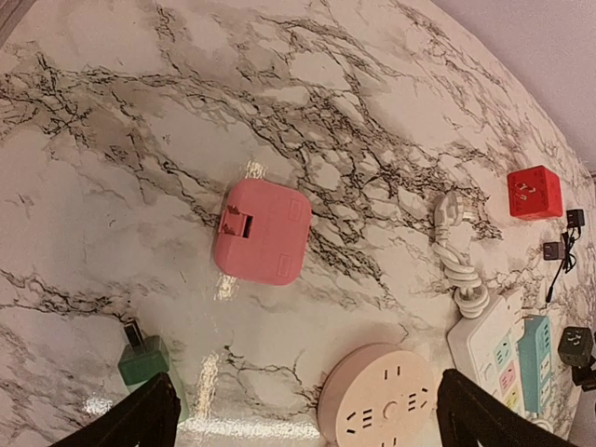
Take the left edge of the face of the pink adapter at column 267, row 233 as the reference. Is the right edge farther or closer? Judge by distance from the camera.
Farther
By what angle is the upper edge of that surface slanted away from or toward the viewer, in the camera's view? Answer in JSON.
{"direction": "away", "degrees": 5}
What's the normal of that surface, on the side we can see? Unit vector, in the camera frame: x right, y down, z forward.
[0.37, -0.11, -0.92]
